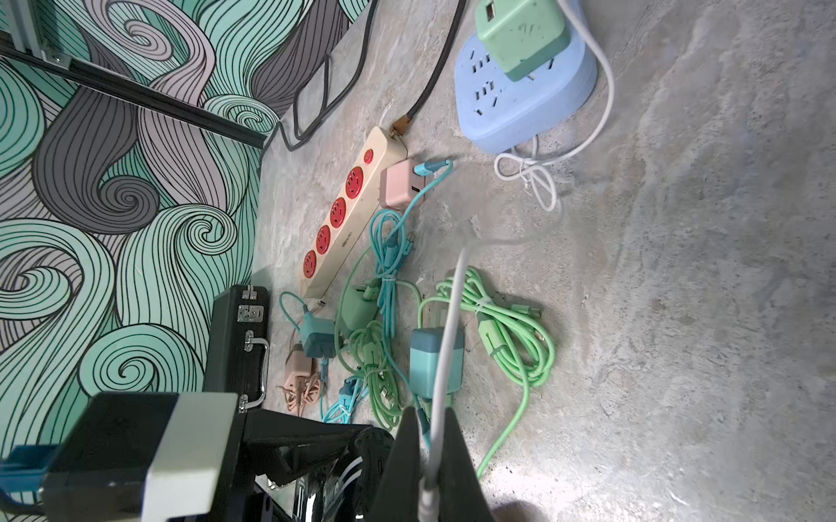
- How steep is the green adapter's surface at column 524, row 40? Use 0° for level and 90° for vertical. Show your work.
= Normal (right, down, forward): x=-0.05, y=0.95, z=-0.30
Up: x=-0.71, y=-0.14, z=-0.69
Result: 84°
